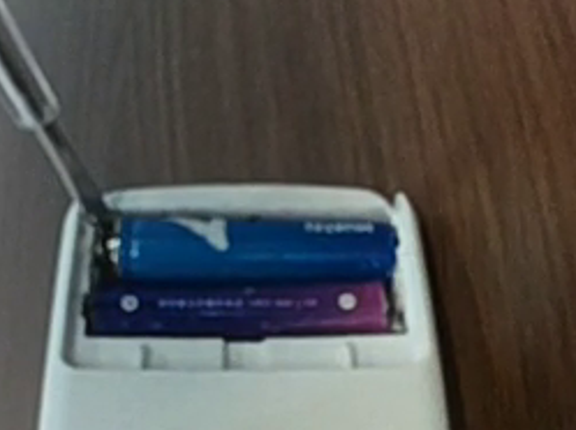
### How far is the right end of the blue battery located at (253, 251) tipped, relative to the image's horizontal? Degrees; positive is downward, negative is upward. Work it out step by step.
Ends: right (396, 250); left (109, 250)
Result: 0

